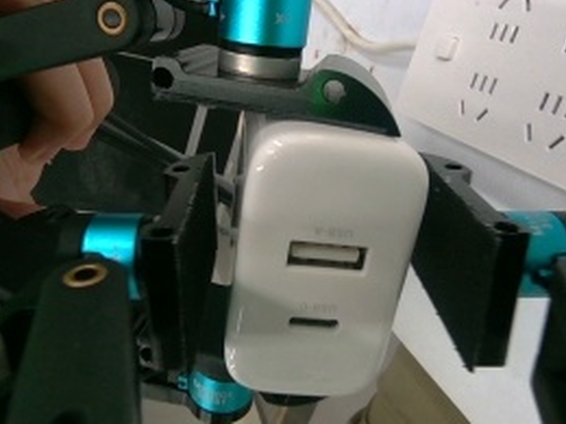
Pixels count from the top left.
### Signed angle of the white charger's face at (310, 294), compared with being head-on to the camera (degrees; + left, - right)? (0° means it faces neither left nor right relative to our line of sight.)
-7

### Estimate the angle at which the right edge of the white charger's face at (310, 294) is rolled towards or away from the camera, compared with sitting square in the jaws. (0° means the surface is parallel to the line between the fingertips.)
Away by 1°

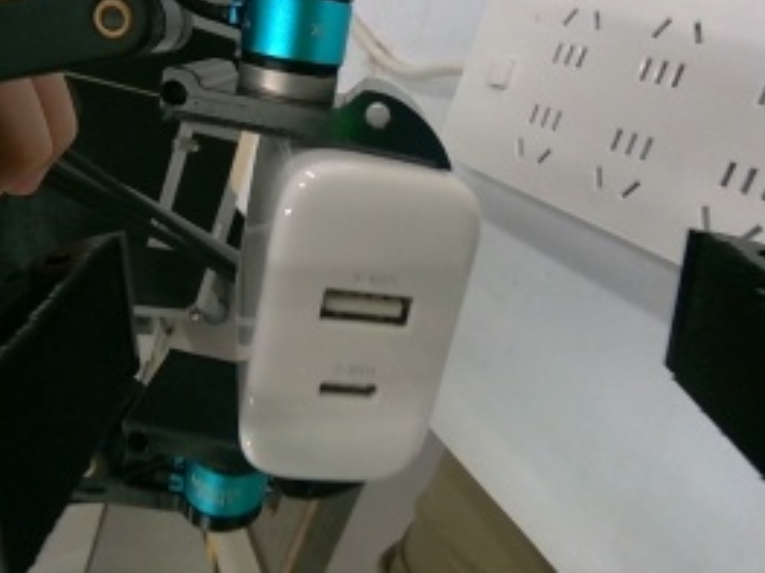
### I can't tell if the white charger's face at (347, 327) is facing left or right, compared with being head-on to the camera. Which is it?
Right

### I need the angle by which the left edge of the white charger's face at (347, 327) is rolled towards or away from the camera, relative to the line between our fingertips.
Towards by 7°

